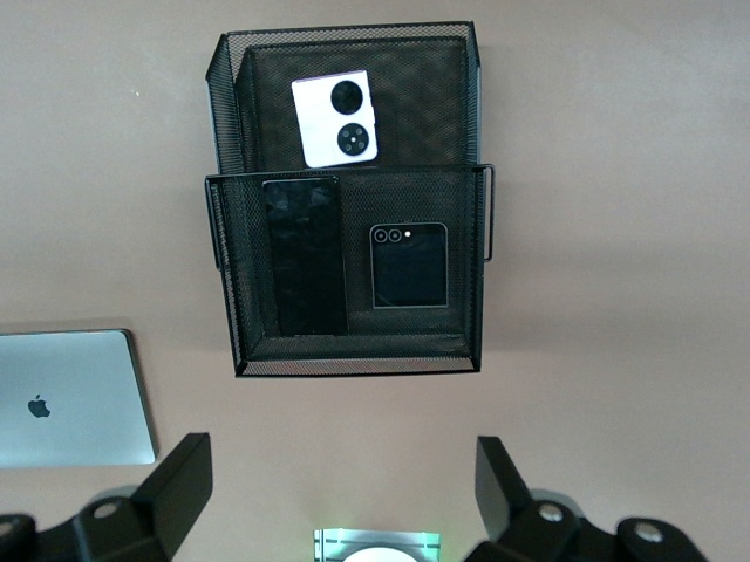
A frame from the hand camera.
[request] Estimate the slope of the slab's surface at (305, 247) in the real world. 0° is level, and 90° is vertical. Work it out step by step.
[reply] Normal (right, down, forward): [-0.07, 0.36, -0.93]
Up: [-0.04, 0.28, -0.96]
Result: 5°
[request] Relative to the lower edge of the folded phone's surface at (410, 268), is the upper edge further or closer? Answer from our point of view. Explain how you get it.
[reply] Normal (right, down, forward): [-0.12, 0.32, -0.94]
Result: closer
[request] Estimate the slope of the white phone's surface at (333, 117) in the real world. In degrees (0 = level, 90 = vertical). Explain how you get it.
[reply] Normal (right, down, forward): [0.00, 0.43, -0.90]
Up: [-0.04, 0.28, -0.96]
Result: 9°
